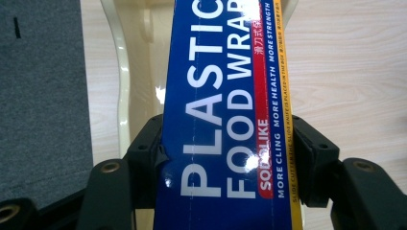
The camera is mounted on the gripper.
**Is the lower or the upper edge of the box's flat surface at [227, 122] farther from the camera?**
upper

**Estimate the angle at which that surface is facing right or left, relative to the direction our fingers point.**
0°

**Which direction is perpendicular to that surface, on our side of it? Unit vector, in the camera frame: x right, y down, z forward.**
x=-0.01, y=-0.30, z=-0.95

